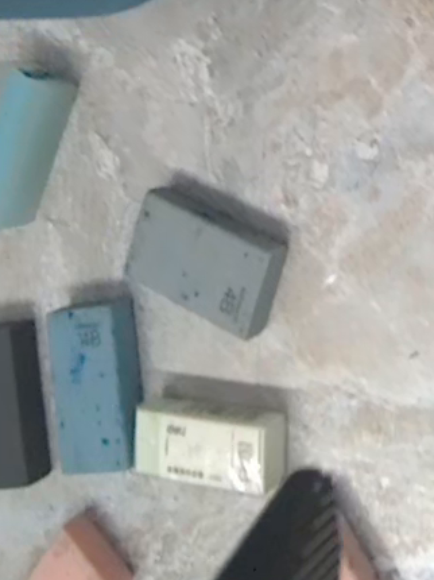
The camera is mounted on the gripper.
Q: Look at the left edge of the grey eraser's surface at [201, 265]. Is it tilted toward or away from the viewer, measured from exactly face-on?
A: Away.
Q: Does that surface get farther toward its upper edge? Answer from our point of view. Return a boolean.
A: False
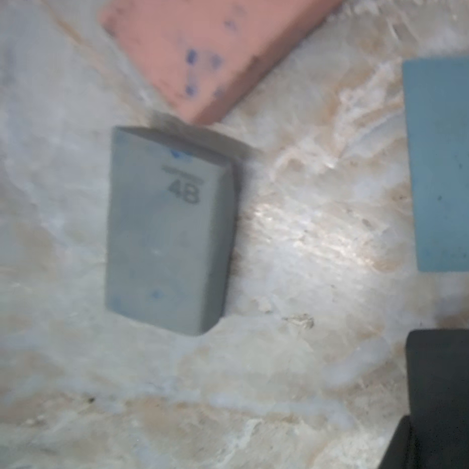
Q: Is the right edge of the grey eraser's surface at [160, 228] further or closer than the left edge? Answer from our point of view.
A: Closer.
